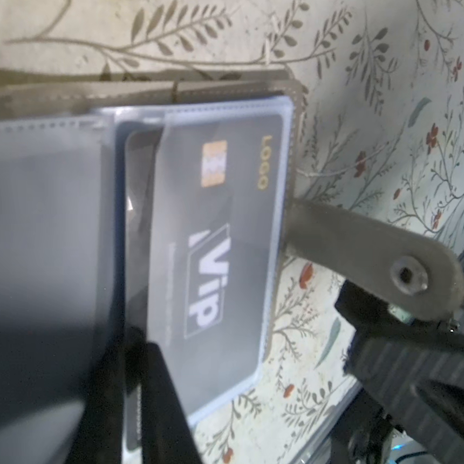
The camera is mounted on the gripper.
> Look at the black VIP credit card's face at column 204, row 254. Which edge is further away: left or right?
right
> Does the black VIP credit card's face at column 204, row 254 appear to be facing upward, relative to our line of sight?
no
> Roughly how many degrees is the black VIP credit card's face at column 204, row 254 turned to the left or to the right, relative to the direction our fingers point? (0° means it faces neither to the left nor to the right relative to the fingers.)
right by 34°
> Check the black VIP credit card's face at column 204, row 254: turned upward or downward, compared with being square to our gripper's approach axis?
up
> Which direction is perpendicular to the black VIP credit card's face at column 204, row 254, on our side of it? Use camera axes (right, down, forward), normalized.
x=0.75, y=0.33, z=-0.58
